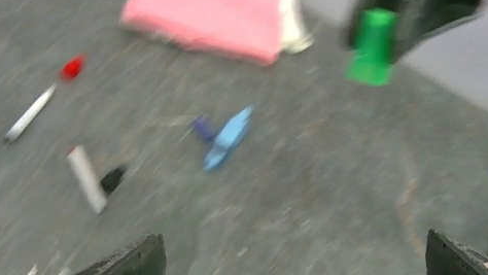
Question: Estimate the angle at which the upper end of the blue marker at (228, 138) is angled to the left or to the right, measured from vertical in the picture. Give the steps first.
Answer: Ends: upper (250, 106); lower (206, 170)
Result: to the right by 35 deg

